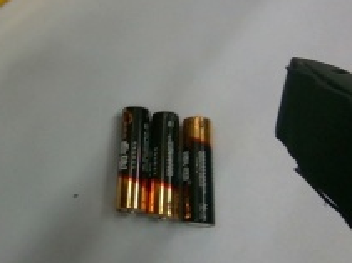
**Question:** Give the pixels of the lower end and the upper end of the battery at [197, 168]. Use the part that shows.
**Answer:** [197, 224] and [197, 116]

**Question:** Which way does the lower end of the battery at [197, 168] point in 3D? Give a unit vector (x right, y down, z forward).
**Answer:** (-0.04, 0.96, -0.27)

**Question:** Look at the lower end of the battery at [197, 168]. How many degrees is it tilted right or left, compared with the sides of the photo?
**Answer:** 0 degrees.

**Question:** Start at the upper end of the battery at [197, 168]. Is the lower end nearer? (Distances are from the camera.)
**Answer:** Yes.

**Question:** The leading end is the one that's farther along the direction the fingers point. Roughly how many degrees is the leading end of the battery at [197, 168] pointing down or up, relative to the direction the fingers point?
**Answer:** 47 degrees up.

